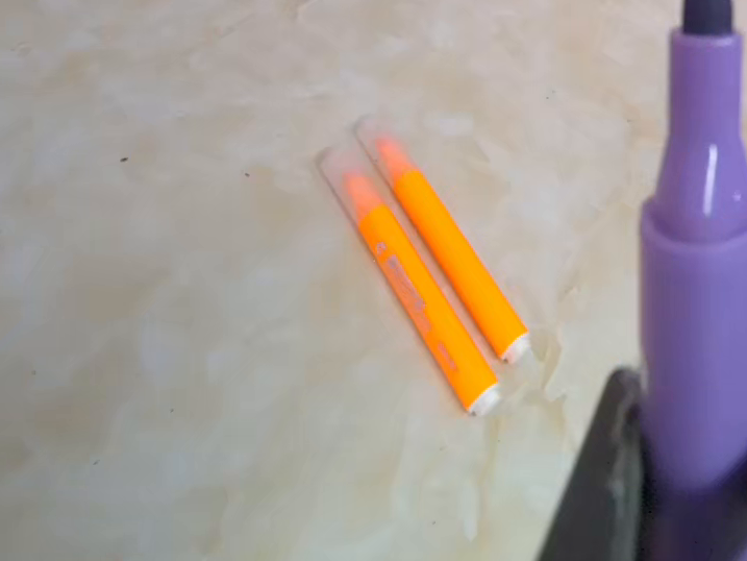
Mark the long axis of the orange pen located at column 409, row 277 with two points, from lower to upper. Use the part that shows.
column 487, row 411 and column 332, row 147
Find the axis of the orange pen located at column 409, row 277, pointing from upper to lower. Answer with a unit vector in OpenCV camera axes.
[0.50, 0.79, -0.35]
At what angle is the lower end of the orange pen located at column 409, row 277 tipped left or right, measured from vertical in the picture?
right by 31°
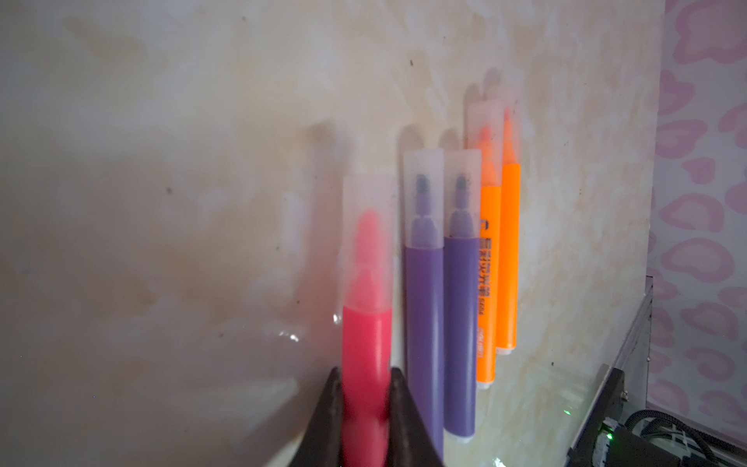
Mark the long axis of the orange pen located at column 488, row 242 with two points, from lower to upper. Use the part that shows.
column 485, row 389 and column 490, row 100
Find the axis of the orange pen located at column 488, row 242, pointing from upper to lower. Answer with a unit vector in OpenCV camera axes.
[0.02, 1.00, 0.10]
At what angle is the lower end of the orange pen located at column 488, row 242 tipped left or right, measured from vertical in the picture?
left by 1°
